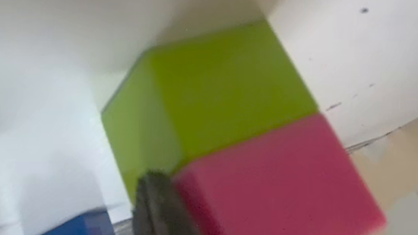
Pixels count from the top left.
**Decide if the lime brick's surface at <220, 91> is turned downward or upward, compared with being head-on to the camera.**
Up.

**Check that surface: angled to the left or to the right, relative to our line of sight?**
Right.

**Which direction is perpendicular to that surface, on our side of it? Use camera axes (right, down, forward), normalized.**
[0.41, -0.42, -0.81]

